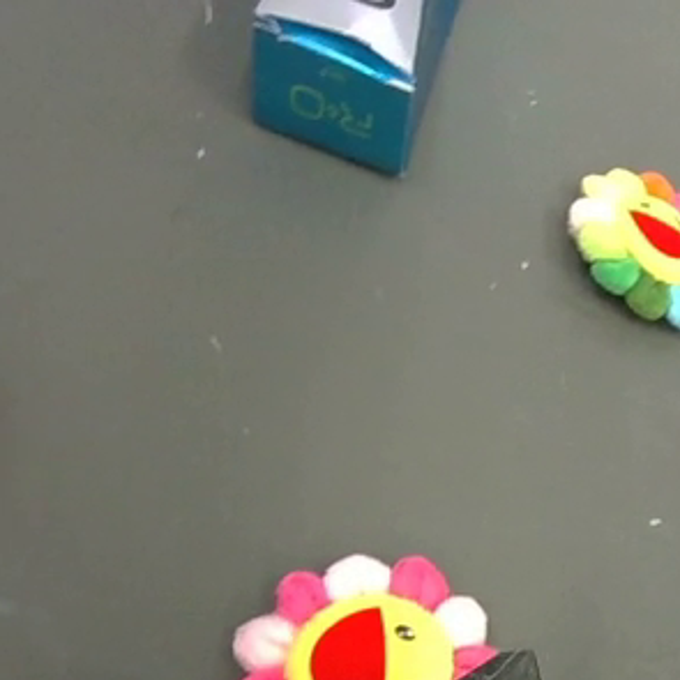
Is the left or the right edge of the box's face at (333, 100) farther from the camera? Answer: left
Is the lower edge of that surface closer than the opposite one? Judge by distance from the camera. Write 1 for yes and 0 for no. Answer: 0
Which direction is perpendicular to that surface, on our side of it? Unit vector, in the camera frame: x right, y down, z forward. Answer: x=-0.24, y=0.79, z=-0.57
